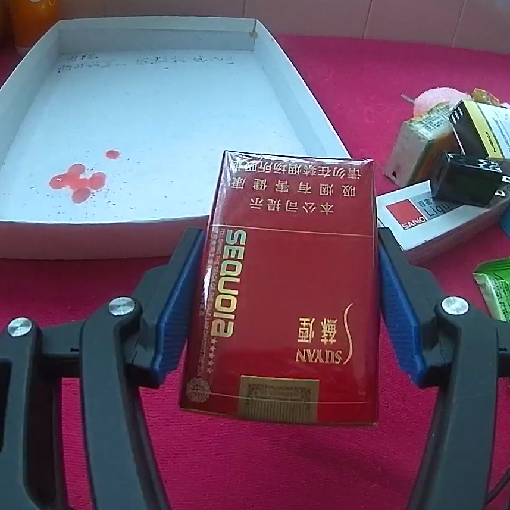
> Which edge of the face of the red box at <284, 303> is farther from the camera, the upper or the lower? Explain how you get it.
Normal (right, down, forward): x=-0.06, y=-0.35, z=-0.93
Result: The upper edge
